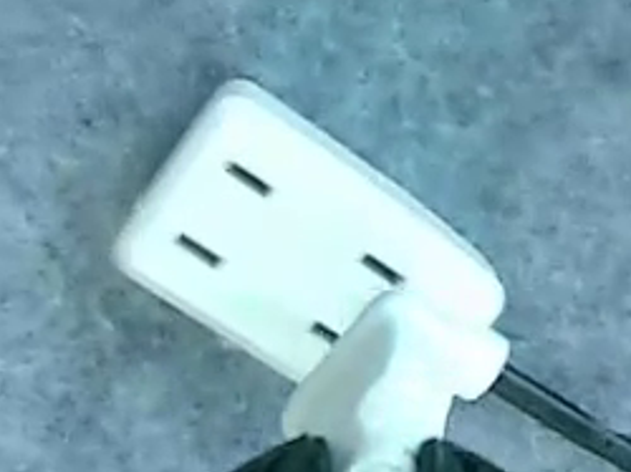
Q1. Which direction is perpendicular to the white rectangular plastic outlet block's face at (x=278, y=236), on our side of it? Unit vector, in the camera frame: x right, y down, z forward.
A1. [-0.13, 0.23, -0.97]

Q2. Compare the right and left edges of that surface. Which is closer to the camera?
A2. Right

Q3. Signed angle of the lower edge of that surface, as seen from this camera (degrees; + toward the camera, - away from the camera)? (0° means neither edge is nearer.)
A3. -13

